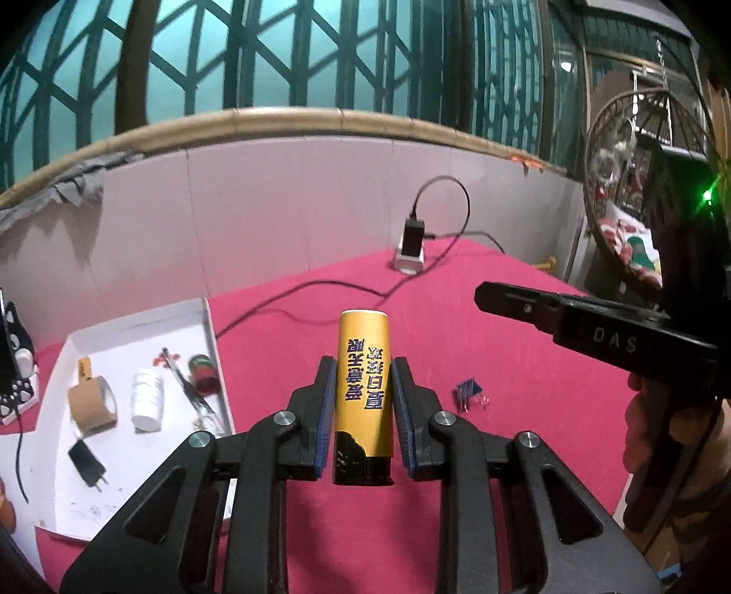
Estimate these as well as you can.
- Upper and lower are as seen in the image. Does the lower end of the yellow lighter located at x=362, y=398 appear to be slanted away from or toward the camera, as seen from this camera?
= toward
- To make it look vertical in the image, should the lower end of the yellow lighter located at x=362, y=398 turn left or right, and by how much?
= turn it right by 1°
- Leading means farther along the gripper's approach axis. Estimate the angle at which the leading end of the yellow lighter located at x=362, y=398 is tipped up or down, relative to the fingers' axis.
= up by 44°
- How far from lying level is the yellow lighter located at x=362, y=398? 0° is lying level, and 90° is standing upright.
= 27°
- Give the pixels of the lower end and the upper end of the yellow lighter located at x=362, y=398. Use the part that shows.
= x=361, y=486 and x=364, y=310
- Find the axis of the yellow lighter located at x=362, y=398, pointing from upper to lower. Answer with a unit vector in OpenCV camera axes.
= x=-0.01, y=0.86, z=-0.51
